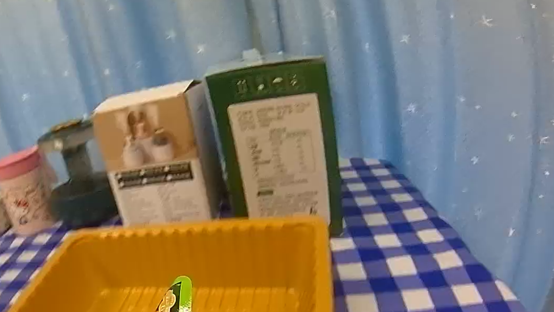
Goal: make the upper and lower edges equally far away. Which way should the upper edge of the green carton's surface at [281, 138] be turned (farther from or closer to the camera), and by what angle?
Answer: Turn it farther from the camera by 13 deg
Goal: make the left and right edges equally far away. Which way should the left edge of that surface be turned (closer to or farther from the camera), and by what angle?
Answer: Turn it farther from the camera by 8 deg
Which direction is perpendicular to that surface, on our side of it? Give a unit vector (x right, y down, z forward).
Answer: [0.12, 0.27, -0.95]
